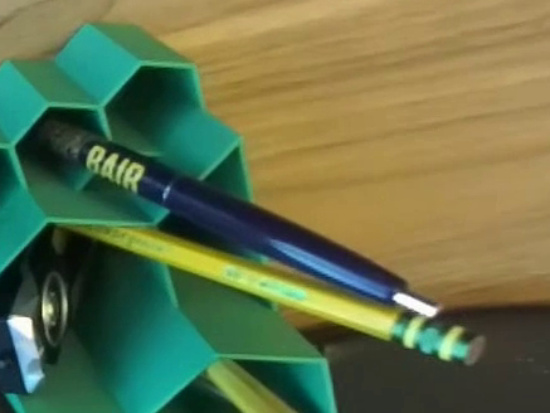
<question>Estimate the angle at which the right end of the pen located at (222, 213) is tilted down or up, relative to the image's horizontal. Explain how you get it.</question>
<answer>Ends: right (436, 313); left (39, 128)
Result: 25 degrees down</answer>
